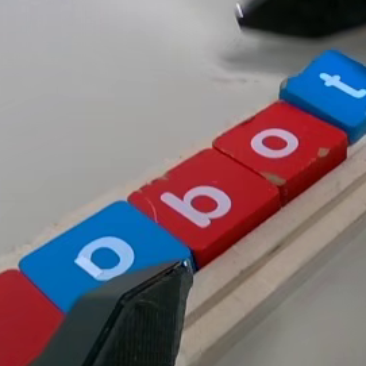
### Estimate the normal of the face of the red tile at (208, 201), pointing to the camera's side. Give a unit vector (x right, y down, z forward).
x=-0.16, y=-0.75, z=-0.65

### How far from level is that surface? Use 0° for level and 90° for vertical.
0°

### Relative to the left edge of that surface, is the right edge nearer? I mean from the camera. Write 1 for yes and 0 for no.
1

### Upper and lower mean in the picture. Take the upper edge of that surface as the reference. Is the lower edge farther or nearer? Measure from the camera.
Nearer

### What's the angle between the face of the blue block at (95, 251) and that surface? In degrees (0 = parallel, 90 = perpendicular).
2°

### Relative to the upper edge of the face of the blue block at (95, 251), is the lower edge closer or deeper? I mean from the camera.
Closer

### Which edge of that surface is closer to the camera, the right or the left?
Right

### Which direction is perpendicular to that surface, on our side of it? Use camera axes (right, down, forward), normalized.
x=-0.17, y=-0.76, z=-0.63

